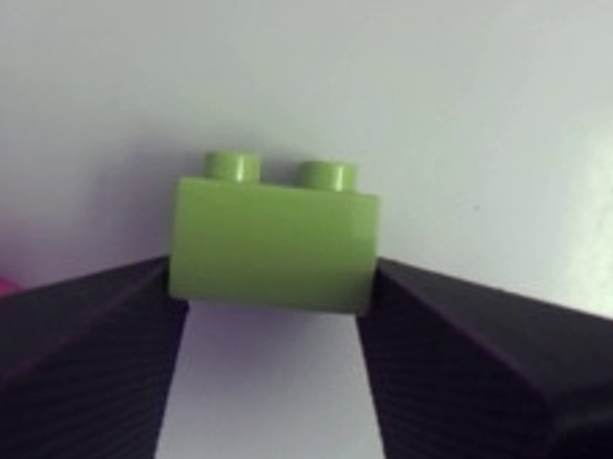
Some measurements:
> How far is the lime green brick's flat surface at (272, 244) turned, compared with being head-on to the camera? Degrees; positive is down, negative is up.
8
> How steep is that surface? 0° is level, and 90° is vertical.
1 degree
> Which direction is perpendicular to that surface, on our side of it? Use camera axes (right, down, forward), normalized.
[0.04, 0.11, -0.99]
